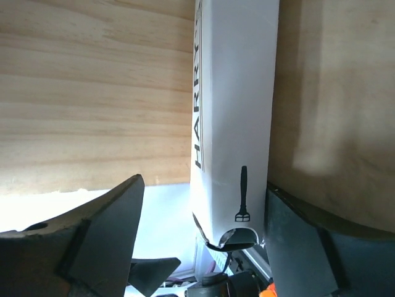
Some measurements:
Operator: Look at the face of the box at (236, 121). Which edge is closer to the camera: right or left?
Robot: left
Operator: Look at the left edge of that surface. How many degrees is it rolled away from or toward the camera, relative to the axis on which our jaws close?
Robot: toward by 5 degrees
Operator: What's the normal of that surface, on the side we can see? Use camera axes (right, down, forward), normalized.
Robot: (0.08, 0.13, -0.99)
